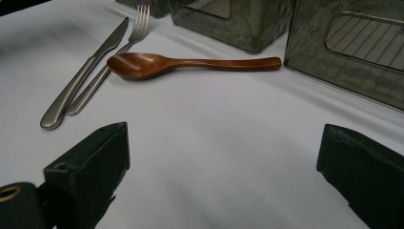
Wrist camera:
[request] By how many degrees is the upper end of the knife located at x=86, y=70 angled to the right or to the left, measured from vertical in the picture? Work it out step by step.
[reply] Ends: upper x=129, y=19; lower x=40, y=126
Result: 40 degrees right
